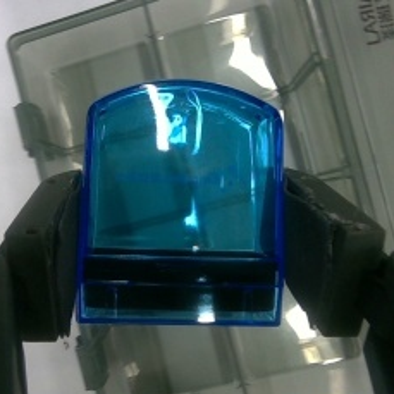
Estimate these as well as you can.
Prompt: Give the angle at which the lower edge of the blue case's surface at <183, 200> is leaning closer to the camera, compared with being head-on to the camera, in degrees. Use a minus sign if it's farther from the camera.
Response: 4

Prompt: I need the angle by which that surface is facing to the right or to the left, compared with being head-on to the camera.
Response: 2° to the right.

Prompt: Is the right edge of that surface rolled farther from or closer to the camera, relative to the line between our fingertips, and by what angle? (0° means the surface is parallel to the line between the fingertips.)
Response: 3° closer to the camera.

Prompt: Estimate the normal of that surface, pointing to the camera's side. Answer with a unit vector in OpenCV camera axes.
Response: (0.08, -0.08, -0.99)

